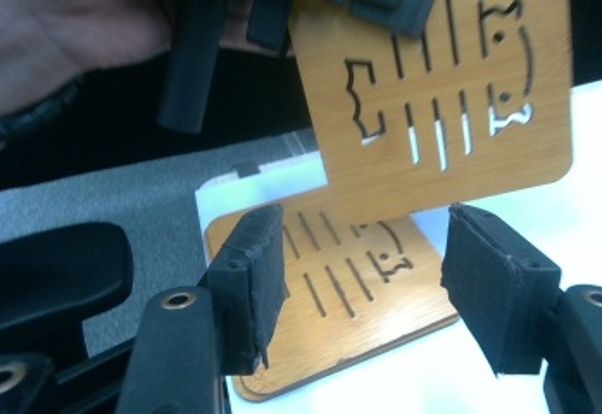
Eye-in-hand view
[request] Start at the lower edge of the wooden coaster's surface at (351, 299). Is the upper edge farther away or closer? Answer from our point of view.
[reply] Farther away.
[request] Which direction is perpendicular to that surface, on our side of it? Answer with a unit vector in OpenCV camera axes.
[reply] x=-0.09, y=-0.73, z=-0.68
